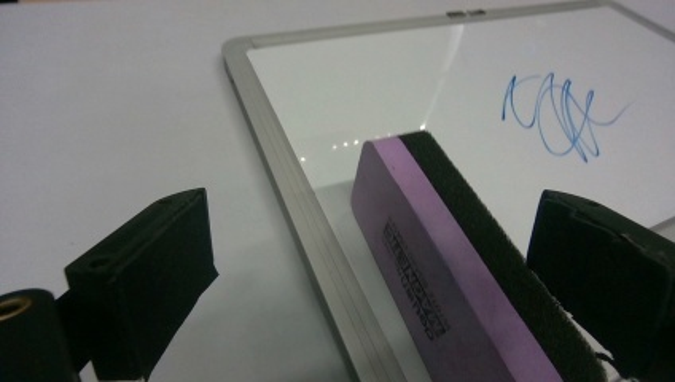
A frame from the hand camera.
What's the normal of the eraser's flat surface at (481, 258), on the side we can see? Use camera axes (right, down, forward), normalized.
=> (0.01, -0.59, -0.81)
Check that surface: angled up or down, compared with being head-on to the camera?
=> Up
